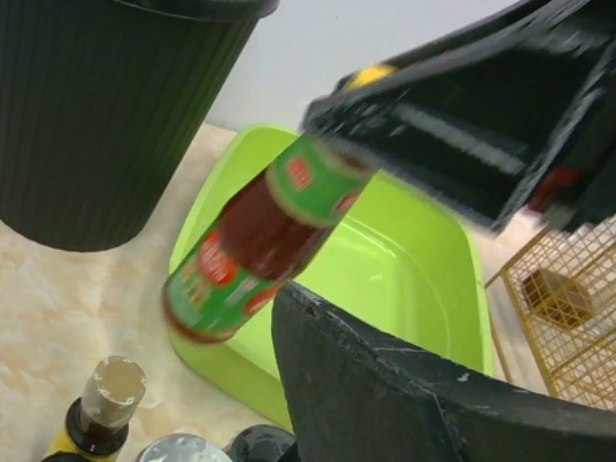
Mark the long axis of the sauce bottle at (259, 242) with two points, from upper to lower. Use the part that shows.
(345, 146) and (177, 332)
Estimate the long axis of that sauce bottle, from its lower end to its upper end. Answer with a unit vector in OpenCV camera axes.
(0.57, -0.62, -0.53)
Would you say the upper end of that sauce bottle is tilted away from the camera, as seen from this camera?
no
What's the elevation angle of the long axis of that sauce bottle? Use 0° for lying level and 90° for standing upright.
82°
